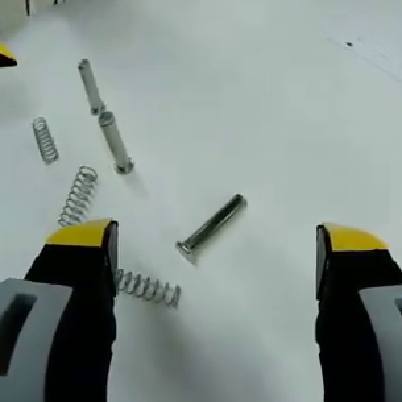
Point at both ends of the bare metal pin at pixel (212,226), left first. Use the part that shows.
(181,254) and (243,197)
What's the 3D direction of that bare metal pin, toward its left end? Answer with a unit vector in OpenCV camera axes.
[-0.71, 0.64, -0.28]
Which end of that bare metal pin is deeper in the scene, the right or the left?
right
